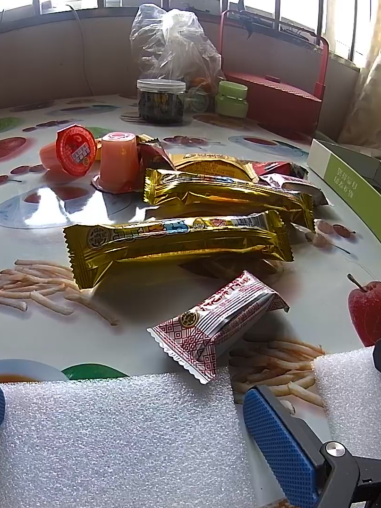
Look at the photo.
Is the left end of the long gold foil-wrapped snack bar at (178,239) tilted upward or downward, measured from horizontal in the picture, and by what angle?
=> 5 degrees downward
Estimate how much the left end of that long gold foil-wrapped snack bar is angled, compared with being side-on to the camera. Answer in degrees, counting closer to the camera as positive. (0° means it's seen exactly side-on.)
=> 18
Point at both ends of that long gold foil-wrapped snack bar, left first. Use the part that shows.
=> (67,253) and (290,232)
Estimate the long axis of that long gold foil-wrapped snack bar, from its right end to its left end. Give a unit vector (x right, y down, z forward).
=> [-0.95, 0.10, -0.30]
